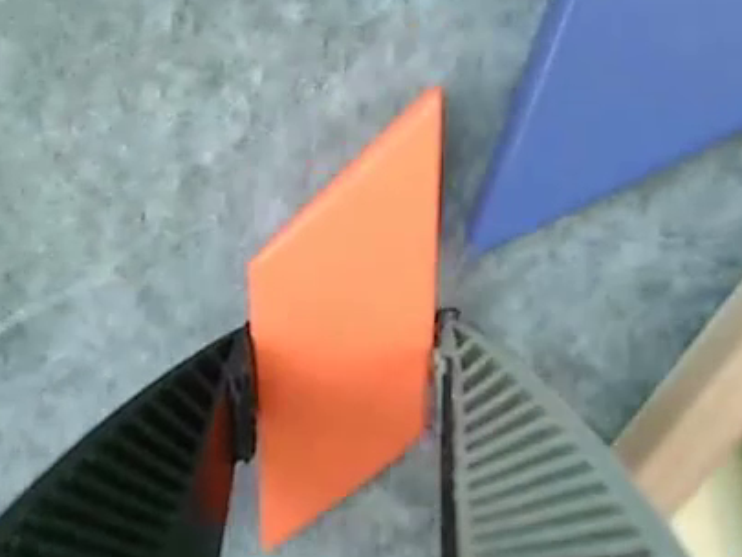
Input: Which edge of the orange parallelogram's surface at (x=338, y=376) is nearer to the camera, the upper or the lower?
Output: Upper
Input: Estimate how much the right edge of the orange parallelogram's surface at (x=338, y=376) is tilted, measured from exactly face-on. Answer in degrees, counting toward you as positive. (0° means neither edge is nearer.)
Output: 3
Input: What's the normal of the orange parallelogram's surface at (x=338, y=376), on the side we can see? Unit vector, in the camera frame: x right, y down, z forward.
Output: [-0.01, 0.40, -0.91]
